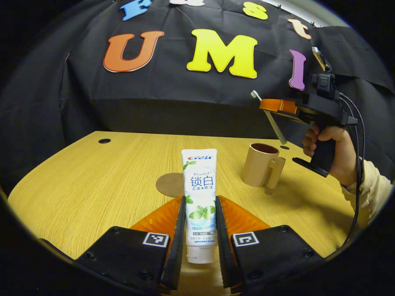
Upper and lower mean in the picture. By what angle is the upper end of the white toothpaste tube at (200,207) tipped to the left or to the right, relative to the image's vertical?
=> left by 2°
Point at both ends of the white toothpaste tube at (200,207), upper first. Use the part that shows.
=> (198,149) and (202,263)
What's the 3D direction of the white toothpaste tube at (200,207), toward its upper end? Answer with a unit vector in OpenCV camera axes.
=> x=-0.02, y=-0.93, z=0.36
